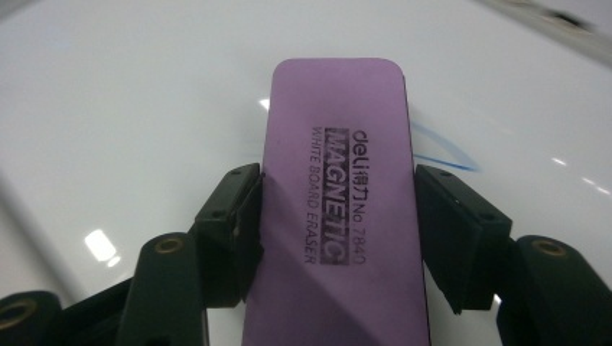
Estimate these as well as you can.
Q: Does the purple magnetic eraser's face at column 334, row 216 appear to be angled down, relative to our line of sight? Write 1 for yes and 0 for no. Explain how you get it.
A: Normal (right, down, forward): [-0.04, -0.36, -0.93]
Result: 0
